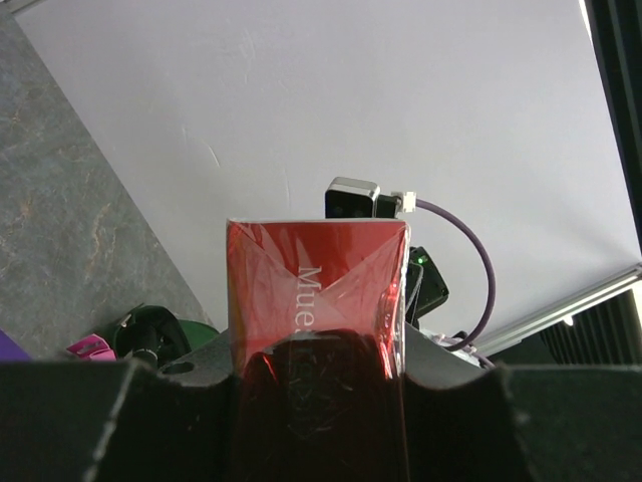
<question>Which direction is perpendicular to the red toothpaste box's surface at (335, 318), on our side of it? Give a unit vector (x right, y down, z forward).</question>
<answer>(0.04, -0.24, -0.97)</answer>
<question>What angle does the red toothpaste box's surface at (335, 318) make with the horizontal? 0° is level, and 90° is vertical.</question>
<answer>79 degrees</answer>
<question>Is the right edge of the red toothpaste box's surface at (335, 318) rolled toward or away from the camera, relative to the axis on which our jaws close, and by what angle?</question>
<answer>away from the camera by 3 degrees</answer>
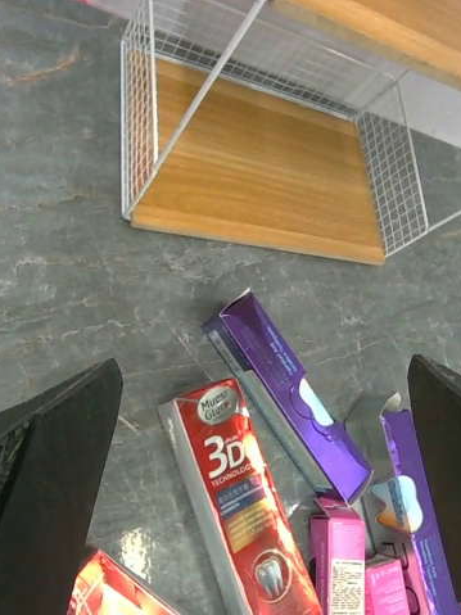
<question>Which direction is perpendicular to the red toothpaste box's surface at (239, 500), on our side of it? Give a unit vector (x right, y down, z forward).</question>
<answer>(0.48, -0.33, -0.82)</answer>
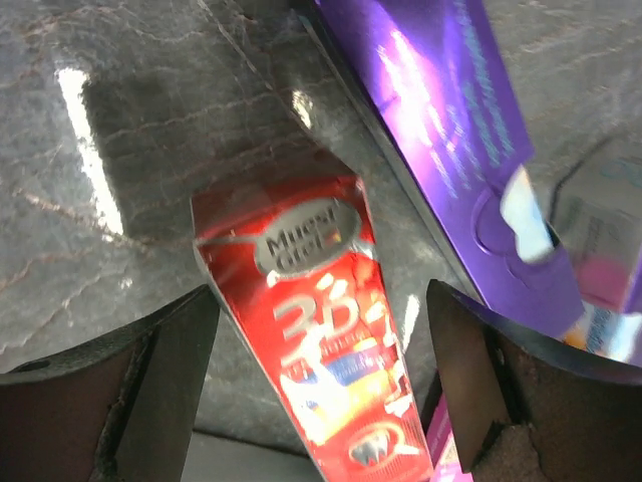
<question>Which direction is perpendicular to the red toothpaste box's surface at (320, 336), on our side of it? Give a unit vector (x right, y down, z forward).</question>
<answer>(0.31, 0.44, -0.85)</answer>
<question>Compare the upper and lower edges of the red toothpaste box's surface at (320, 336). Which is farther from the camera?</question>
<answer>the lower edge</answer>
